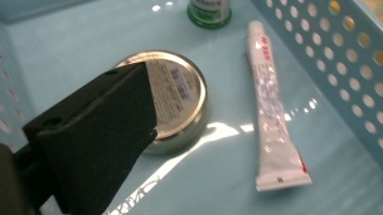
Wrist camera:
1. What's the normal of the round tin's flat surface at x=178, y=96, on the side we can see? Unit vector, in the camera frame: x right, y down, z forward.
[-0.10, -0.39, -0.92]
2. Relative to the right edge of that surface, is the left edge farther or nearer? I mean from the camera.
Farther.
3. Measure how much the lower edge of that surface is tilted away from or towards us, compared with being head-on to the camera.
25° towards.
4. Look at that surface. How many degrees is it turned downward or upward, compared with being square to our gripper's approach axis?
42° up.
